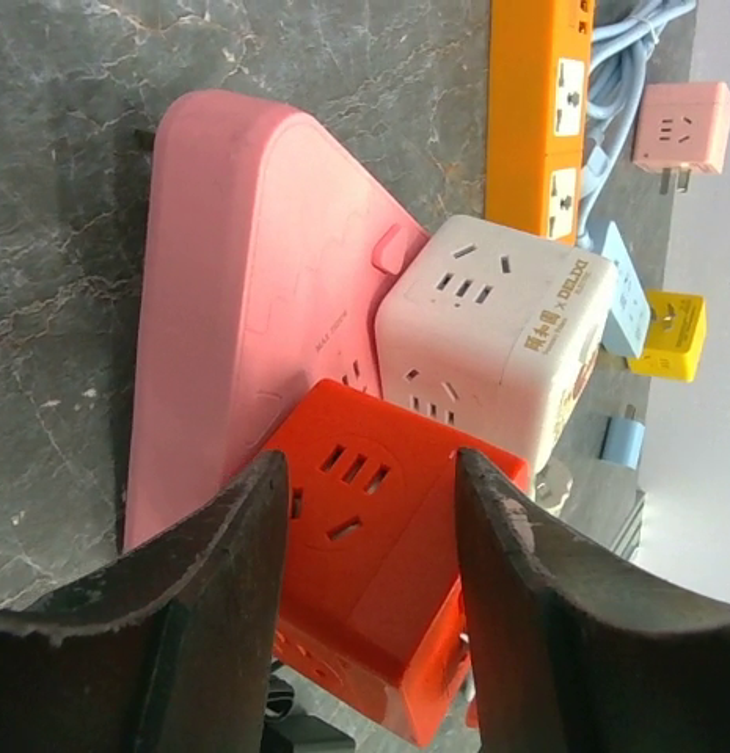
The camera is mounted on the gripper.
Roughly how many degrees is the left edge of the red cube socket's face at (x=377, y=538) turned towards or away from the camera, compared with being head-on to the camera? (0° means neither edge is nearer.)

Away by 7°

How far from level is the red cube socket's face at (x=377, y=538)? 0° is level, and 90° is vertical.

77°

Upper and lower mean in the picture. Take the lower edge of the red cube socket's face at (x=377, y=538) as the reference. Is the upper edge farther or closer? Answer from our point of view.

Farther

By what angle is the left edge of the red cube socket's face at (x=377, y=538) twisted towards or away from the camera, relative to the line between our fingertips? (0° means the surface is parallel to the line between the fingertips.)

Away by 6°

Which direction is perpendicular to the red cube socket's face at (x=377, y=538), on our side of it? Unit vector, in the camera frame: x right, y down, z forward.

[-0.12, -0.62, -0.78]

